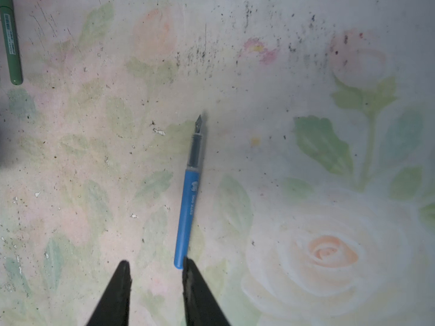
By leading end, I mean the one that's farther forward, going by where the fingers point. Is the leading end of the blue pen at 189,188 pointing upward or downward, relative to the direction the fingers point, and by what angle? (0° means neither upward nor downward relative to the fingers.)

Up by 66°

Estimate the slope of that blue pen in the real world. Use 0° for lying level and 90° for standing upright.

1°

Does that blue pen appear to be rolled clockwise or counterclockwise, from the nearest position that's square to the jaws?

CW

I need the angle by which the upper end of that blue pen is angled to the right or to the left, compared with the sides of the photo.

Right by 8°

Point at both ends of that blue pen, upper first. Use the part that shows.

200,115 and 178,268

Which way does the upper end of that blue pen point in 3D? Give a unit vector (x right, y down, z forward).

[0.15, -0.99, -0.04]

